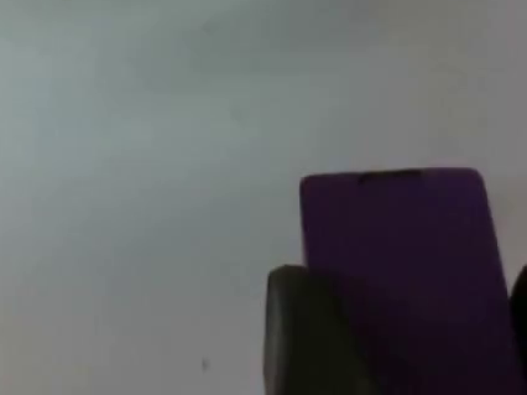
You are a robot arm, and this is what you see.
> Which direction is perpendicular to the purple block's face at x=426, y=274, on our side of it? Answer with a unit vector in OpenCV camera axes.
(0.13, -0.43, -0.89)
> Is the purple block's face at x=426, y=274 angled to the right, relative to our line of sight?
Yes.
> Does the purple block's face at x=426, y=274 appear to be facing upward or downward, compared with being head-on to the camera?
Up.
